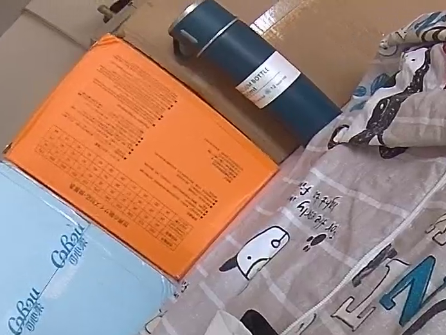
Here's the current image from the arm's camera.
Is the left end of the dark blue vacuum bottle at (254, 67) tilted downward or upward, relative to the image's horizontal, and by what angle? upward by 39°
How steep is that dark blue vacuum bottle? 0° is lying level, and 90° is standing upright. 89°
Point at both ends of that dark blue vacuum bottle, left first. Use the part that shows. (182, 12) and (323, 128)
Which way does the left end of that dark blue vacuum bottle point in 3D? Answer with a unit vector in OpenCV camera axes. [-0.76, -0.64, -0.12]
